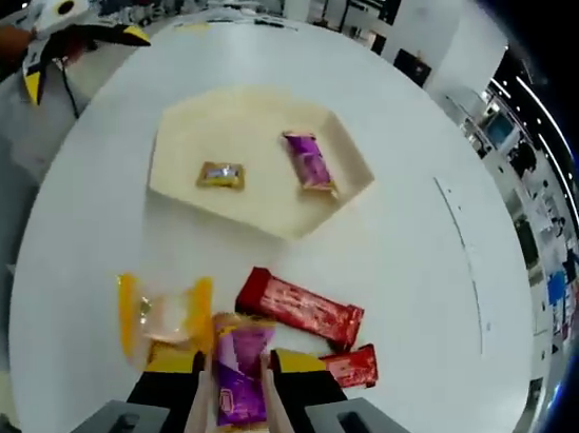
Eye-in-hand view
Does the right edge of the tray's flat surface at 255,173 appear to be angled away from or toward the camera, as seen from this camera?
Away
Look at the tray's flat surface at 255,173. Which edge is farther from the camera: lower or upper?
Upper
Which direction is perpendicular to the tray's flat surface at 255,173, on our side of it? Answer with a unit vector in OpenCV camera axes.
(0.26, -0.52, -0.81)
